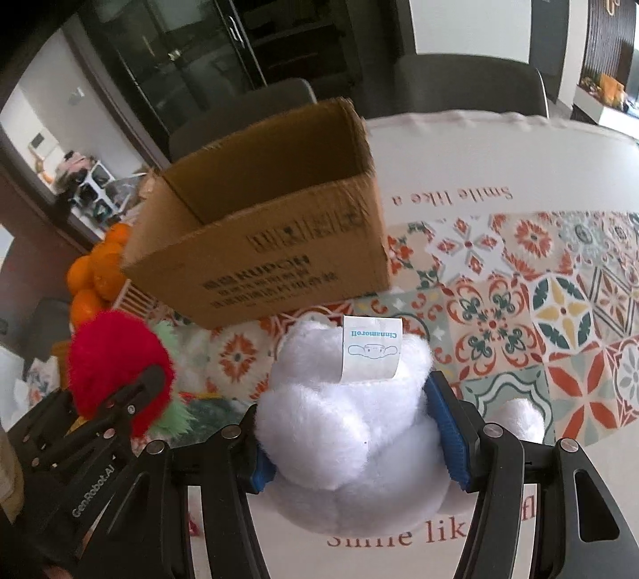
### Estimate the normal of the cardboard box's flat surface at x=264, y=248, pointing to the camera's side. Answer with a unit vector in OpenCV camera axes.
x=0.08, y=0.87, z=-0.49

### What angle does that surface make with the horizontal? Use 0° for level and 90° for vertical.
89 degrees.

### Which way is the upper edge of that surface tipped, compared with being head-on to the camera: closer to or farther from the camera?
Closer.

